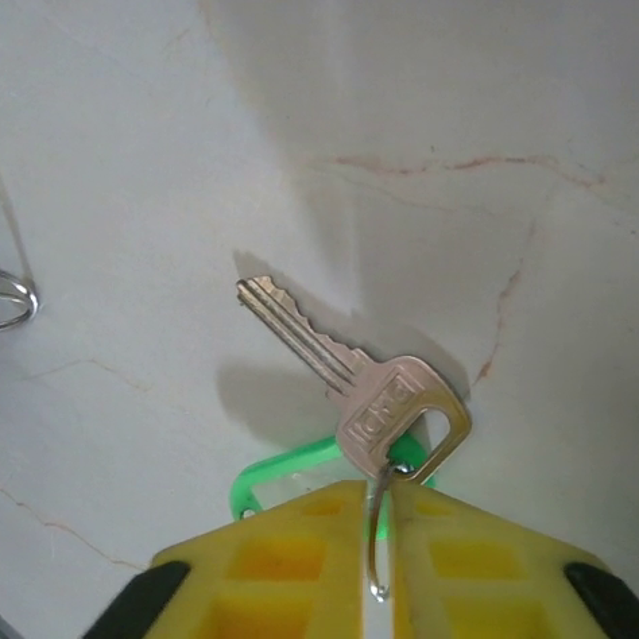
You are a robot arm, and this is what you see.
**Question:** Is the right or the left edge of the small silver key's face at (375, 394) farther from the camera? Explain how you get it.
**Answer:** Normal (right, down, forward): x=-0.51, y=0.12, z=-0.85
Result: left

